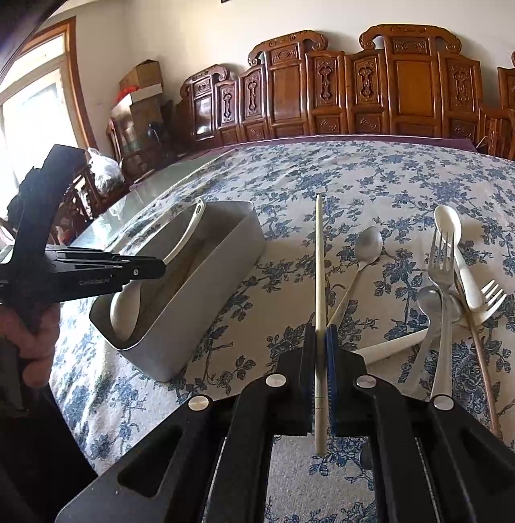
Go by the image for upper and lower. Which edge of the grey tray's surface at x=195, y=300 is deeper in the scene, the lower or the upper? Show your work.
Normal (right, down, forward): [0.83, 0.14, -0.54]
Result: lower

